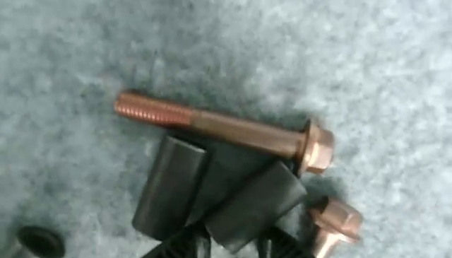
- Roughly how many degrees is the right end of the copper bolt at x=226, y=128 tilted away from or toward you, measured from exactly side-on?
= toward by 4°
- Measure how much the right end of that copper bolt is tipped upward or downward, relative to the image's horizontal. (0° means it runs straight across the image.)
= down by 14°
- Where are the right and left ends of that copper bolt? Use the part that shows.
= x=333, y=153 and x=114, y=101
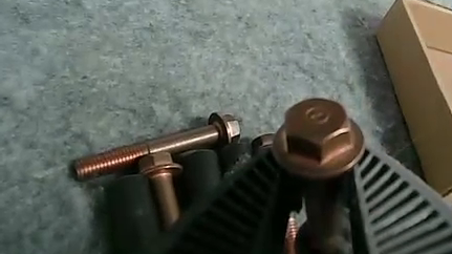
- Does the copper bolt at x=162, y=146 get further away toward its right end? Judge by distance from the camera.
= yes
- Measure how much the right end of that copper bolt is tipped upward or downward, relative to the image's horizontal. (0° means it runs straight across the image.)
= up by 15°
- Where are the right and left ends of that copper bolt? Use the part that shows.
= x=239, y=125 and x=74, y=170
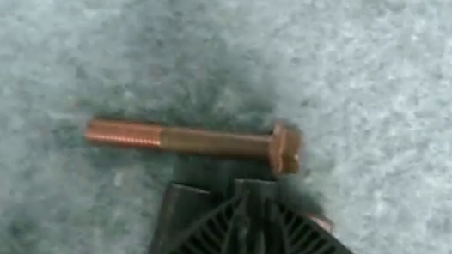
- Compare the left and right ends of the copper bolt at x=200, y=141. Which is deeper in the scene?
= left
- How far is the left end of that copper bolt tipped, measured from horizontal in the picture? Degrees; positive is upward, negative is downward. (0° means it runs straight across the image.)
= 6
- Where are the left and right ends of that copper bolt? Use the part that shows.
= x=85, y=130 and x=301, y=151
